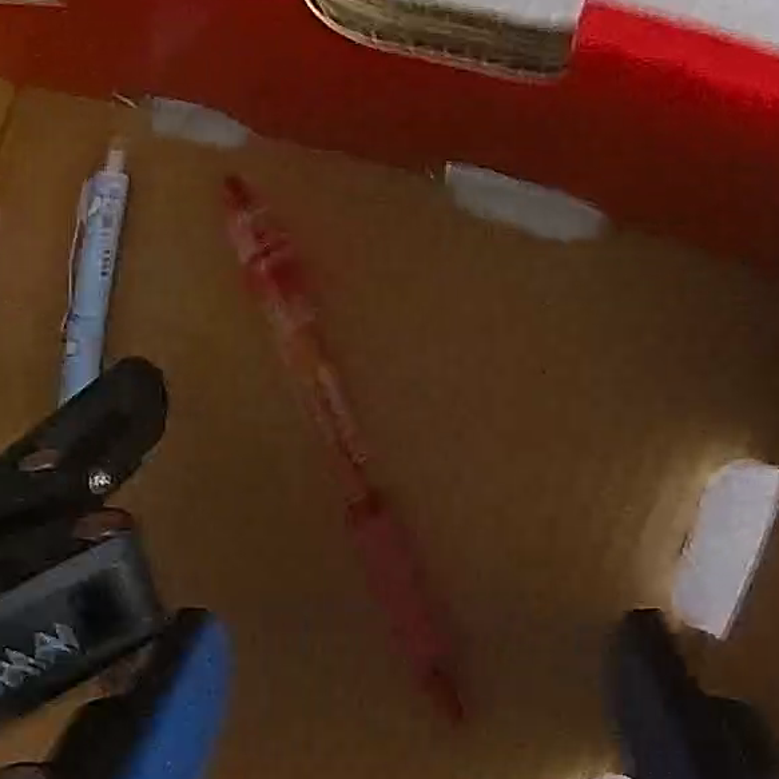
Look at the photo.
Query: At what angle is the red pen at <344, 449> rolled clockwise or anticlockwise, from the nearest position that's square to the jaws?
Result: anticlockwise by 25°
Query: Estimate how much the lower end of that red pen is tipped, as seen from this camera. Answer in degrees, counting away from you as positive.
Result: -8
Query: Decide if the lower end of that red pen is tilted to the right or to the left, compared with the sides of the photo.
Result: right
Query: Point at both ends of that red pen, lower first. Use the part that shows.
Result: <460, 721> and <235, 175>
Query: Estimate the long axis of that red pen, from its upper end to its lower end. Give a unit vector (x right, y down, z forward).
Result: x=0.38, y=0.91, z=-0.16
